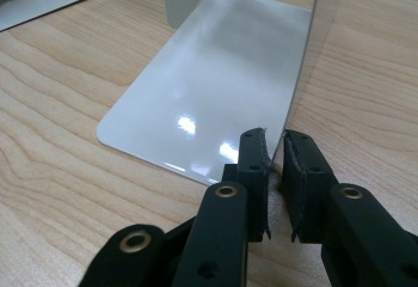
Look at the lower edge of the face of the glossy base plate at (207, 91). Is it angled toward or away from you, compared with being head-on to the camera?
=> Toward.
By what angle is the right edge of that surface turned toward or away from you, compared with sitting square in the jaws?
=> 0°.
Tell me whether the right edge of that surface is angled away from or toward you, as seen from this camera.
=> Toward.
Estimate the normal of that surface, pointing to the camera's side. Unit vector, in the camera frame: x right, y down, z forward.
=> x=-0.13, y=-0.50, z=-0.86
